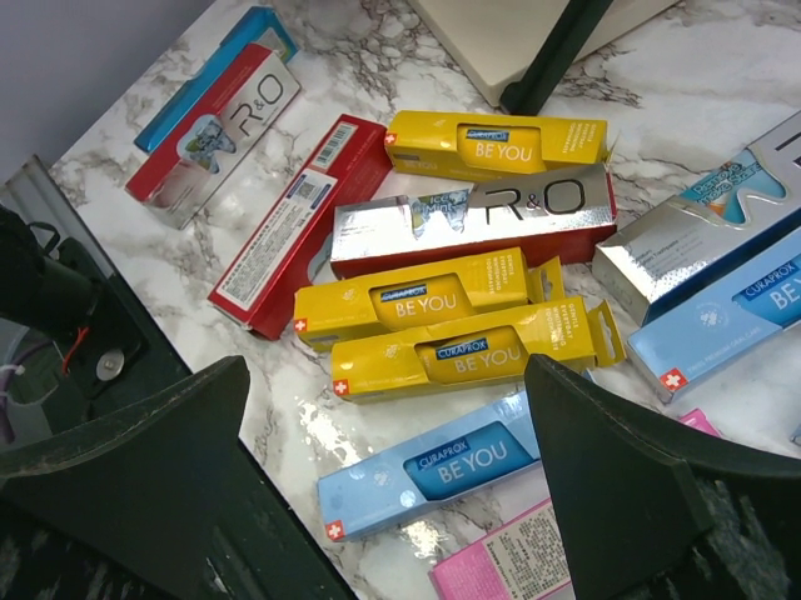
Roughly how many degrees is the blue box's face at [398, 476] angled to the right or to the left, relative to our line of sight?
20 degrees to the left
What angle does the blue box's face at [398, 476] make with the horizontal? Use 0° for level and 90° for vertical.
1 degree
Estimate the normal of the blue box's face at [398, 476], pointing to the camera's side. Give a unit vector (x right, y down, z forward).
(-0.33, -0.38, -0.86)
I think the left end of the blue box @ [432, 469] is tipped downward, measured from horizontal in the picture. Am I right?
yes
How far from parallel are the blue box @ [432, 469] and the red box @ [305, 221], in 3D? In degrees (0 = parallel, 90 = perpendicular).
35 degrees
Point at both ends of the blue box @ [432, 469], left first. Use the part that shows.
[322, 519] and [538, 419]
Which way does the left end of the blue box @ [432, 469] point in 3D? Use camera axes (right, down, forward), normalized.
(-0.90, 0.43, 0.05)
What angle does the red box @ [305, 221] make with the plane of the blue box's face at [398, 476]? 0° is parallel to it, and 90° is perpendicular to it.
0 degrees
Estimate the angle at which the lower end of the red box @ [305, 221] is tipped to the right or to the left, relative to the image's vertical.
34 degrees to the left
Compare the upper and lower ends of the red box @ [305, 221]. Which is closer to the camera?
the lower end
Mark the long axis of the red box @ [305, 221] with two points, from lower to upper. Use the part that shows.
[237, 321] and [375, 120]
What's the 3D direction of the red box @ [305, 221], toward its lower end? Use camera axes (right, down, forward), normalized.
(-0.52, 0.84, -0.17)
